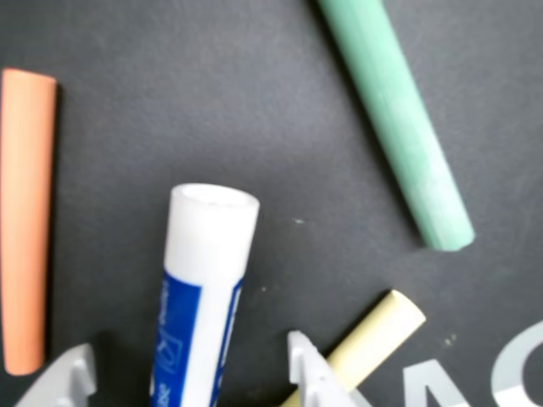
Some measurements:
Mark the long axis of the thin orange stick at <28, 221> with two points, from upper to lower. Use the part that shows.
<36, 73> and <26, 374>
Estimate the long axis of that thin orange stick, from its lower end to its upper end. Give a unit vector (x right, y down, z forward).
x=0.26, y=-0.93, z=-0.25
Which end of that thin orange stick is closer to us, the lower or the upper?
upper
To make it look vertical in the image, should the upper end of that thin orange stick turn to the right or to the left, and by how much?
turn it 2 degrees left
